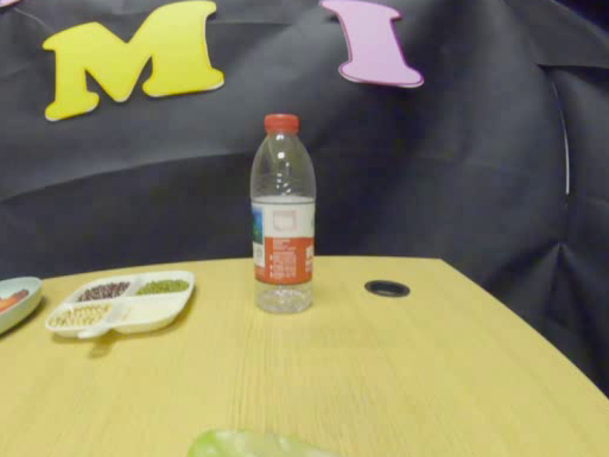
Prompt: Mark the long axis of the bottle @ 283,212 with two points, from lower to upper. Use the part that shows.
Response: 284,313 and 280,114

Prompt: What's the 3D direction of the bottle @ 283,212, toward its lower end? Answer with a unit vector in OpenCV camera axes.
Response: x=-0.01, y=0.99, z=0.11

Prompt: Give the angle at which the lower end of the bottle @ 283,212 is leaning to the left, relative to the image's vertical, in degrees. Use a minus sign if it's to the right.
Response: -1

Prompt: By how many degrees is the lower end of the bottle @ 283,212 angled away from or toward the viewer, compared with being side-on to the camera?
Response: Away by 4°

